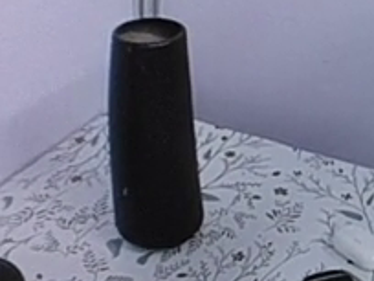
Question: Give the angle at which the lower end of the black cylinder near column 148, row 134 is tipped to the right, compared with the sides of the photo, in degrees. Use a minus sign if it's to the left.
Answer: 5

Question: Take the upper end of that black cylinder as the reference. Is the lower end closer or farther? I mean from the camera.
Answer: farther

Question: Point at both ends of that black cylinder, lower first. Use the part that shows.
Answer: column 162, row 249 and column 143, row 19

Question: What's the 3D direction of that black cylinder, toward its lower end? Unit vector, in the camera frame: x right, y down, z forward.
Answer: x=0.06, y=0.89, z=0.44

